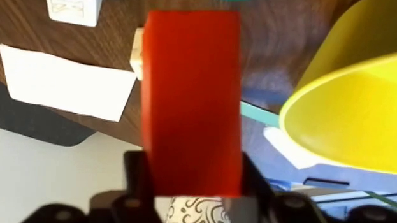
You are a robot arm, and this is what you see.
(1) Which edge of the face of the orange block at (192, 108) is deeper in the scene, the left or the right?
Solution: The right edge
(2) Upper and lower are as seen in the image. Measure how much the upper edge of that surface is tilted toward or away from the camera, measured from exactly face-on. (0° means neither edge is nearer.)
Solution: Away from the camera by 6 degrees
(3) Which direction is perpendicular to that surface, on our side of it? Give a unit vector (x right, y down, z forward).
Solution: x=0.16, y=-0.11, z=-0.98
